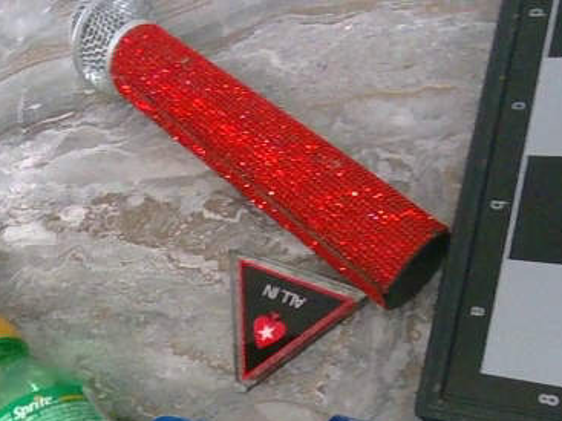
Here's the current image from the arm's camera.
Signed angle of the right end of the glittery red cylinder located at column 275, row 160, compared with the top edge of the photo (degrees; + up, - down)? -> -37
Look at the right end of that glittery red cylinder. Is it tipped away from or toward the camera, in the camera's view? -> Toward the camera
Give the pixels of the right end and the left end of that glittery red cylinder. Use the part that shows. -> column 419, row 269 and column 118, row 43
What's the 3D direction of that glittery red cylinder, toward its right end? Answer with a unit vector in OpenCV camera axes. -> x=0.68, y=0.53, z=-0.50
